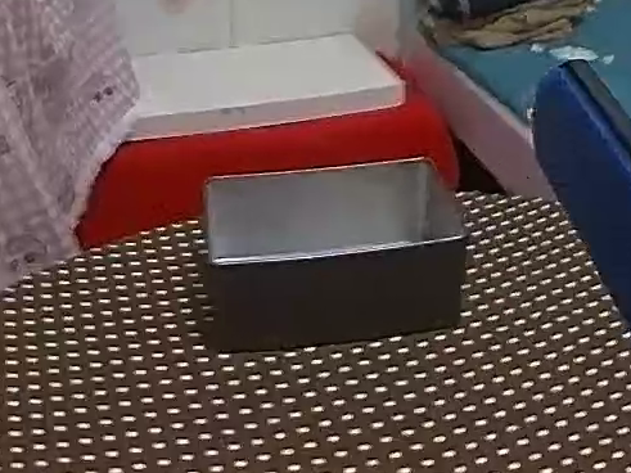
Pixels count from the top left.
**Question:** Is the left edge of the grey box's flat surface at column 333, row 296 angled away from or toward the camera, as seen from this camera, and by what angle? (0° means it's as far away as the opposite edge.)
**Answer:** toward the camera by 12 deg

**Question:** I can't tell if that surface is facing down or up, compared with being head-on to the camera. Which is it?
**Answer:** down

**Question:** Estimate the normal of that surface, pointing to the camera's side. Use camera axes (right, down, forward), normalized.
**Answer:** x=0.14, y=0.57, z=-0.81

